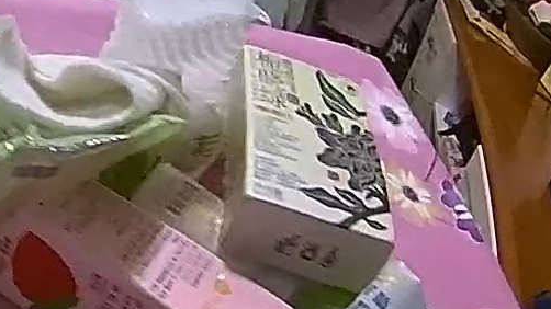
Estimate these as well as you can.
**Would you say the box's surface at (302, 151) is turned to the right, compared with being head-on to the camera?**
Yep.

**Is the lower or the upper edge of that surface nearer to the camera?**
Lower.

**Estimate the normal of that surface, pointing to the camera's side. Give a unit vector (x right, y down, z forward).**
(0.37, -0.75, -0.55)

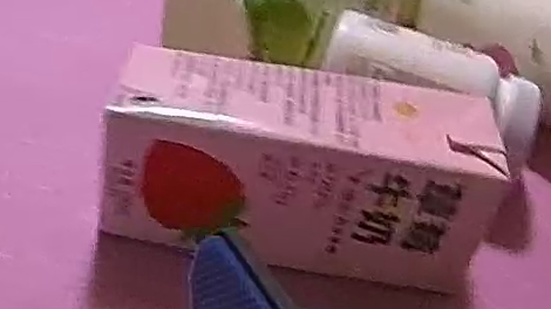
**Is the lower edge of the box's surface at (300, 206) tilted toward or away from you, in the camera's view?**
Away.

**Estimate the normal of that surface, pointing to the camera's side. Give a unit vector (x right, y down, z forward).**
(-0.07, 0.60, -0.80)

